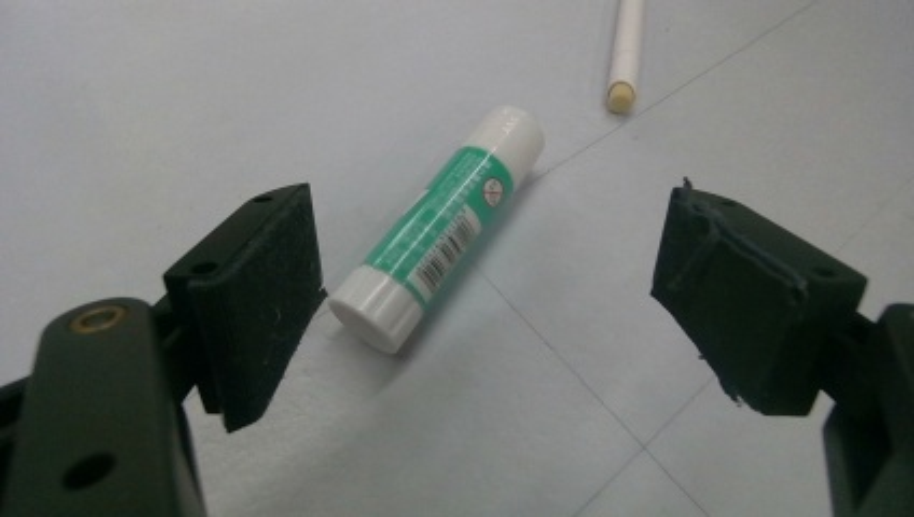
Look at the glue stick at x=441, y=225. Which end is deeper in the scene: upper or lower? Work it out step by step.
Ends: lower x=353, y=333; upper x=530, y=115
Axis, upper to lower (right, down, forward): [-0.54, 0.72, -0.44]
Result: upper

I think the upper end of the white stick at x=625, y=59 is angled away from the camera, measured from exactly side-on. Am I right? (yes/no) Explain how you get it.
Ends: upper x=633, y=0; lower x=618, y=113
Axis, lower to upper (right, down, forward): [0.27, -0.81, 0.52]
Result: yes

